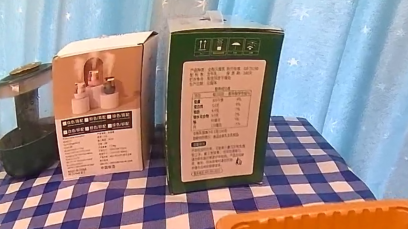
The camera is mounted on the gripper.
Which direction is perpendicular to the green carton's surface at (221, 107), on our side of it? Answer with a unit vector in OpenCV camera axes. x=0.12, y=0.32, z=-0.94
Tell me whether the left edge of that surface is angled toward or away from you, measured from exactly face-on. toward me
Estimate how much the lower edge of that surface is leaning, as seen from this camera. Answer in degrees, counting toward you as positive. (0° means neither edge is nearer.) -18
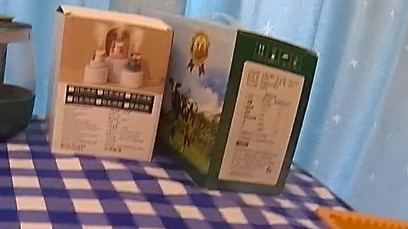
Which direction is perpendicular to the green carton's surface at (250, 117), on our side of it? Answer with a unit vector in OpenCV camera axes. x=0.45, y=0.29, z=-0.84
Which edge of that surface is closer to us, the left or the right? the left edge
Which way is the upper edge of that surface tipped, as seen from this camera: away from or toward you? toward me
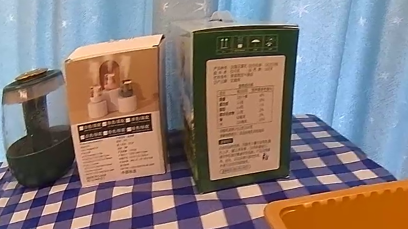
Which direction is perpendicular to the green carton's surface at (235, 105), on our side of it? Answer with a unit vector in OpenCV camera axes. x=0.17, y=0.28, z=-0.94
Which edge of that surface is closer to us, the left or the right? the left edge
